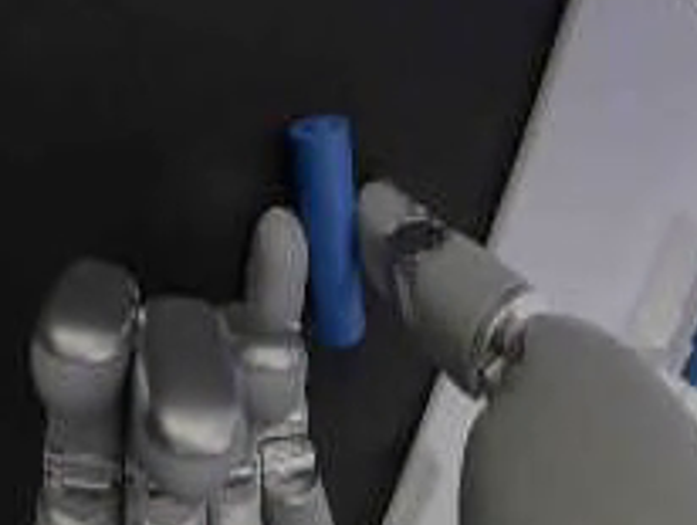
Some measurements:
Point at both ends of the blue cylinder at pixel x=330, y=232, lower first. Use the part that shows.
x=345, y=347 and x=316, y=116
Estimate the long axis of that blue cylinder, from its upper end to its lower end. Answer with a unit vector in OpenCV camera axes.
x=0.12, y=0.86, z=0.50
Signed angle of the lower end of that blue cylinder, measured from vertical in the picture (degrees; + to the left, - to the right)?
-7
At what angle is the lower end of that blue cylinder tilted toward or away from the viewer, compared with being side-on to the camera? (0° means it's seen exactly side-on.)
28° away from the viewer
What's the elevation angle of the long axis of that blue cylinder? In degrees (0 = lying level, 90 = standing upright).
0°
